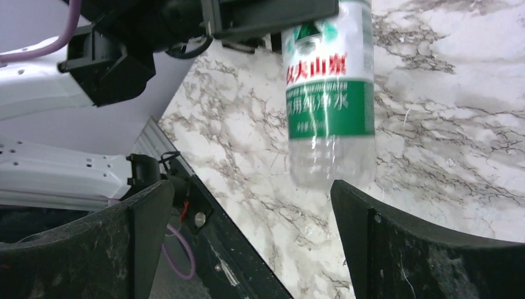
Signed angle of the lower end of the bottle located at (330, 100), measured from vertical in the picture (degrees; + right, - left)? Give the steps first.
Ends: lower (334, 189); upper (325, 2)
Result: 3

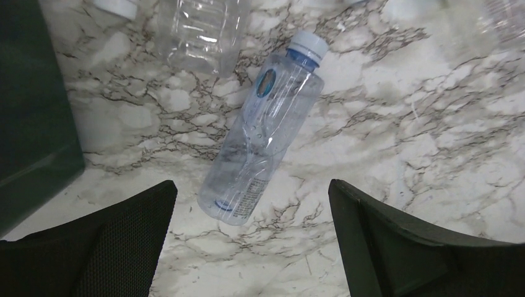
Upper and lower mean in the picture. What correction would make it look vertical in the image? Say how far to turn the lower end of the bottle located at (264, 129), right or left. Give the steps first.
Ends: lower (215, 218); upper (316, 35)
Result: turn it 29° right

